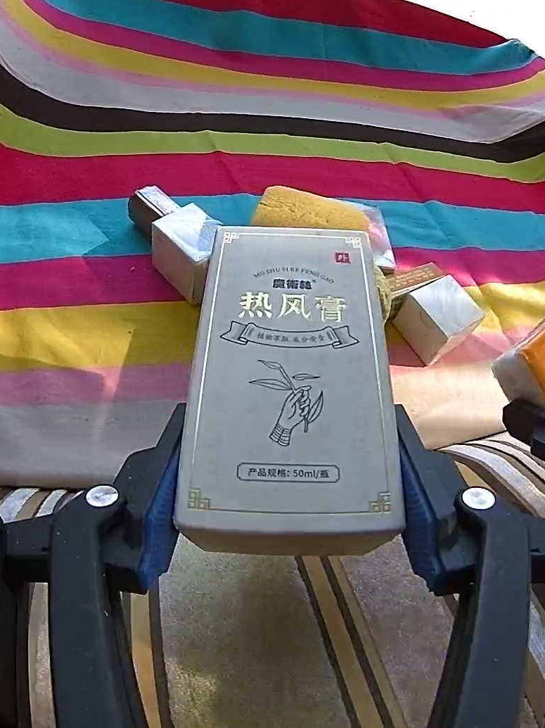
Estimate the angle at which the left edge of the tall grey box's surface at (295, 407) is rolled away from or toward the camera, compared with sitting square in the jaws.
Toward by 2 degrees
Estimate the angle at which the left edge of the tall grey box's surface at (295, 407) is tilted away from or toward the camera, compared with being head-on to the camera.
Toward by 3 degrees
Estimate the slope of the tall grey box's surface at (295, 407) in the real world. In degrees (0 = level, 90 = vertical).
10 degrees
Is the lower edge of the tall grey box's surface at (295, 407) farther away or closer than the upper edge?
Closer
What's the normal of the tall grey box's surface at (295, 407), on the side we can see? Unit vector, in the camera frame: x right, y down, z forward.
[0.01, -0.48, -0.87]
